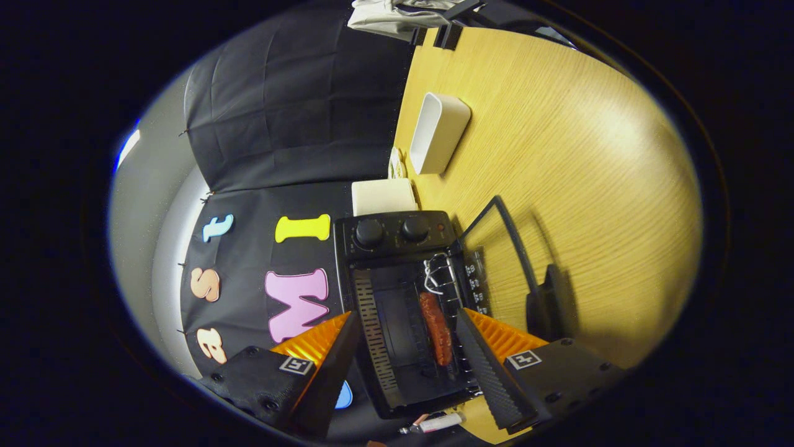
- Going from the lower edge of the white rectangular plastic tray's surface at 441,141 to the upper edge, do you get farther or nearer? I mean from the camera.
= nearer
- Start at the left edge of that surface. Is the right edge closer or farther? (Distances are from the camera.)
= farther
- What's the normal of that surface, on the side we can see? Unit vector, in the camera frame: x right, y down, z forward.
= [0.14, 0.85, -0.51]
